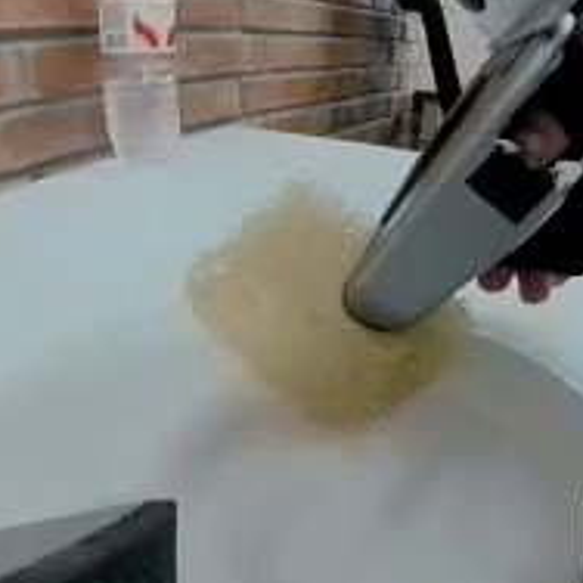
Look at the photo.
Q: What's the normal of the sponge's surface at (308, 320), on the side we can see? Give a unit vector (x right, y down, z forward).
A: x=0.11, y=-0.08, z=-0.99
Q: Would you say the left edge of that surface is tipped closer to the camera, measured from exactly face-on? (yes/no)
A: yes
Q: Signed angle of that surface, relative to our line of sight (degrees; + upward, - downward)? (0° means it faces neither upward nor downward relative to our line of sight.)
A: 1
